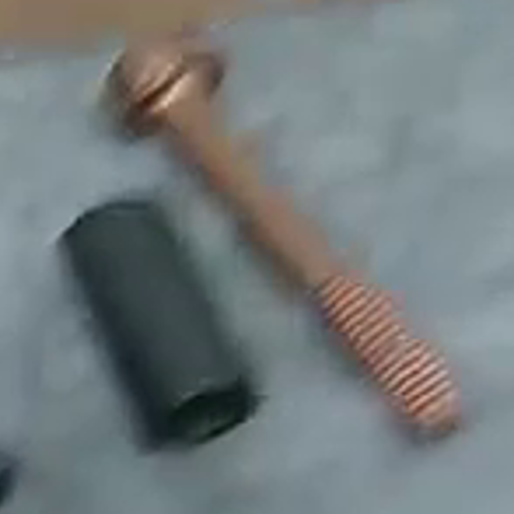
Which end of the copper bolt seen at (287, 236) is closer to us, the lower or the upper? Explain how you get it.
Ends: upper (127, 50); lower (454, 428)
Axis, lower to upper (right, down, forward): x=-0.61, y=-0.75, z=0.26
Result: The lower end
